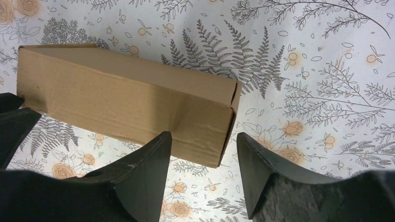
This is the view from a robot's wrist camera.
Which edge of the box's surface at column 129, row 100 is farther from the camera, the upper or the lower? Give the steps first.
Normal (right, down, forward): x=-0.20, y=0.23, z=-0.95
Result: lower

